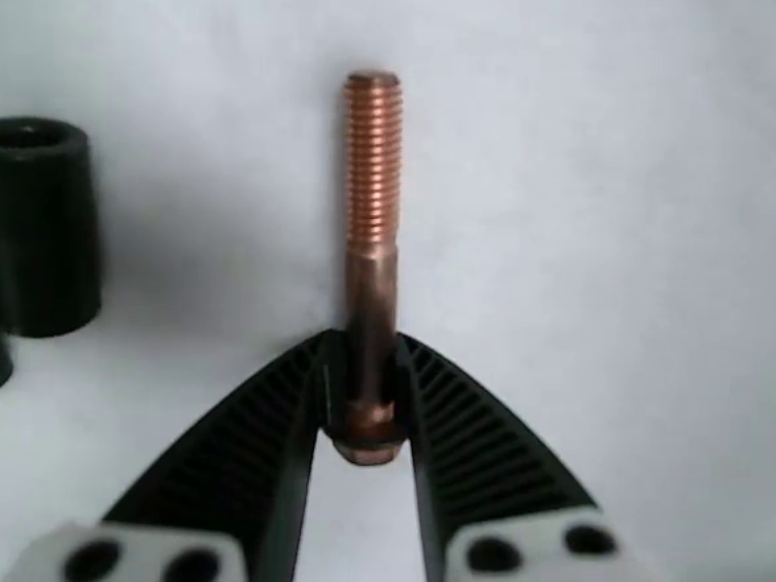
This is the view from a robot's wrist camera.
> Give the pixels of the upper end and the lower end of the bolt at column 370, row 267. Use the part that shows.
column 372, row 71 and column 369, row 465
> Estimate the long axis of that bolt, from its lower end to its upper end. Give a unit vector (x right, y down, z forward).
x=0.02, y=-0.88, z=-0.47
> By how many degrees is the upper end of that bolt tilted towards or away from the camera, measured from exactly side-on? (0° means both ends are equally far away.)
29 deg towards the camera.
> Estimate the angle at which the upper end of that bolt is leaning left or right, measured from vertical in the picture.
0 deg.
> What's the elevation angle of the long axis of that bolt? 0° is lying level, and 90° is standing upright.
4 deg.
